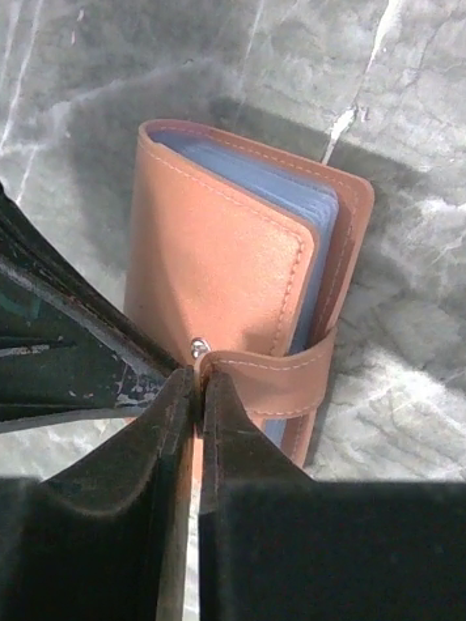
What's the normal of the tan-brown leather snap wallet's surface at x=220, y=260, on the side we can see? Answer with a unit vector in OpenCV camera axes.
[-0.65, 0.27, -0.71]

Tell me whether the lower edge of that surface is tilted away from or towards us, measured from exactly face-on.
Away.

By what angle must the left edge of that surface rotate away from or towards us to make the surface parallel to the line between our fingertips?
Turn it 41 degrees towards us.

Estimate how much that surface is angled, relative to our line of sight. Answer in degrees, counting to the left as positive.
43

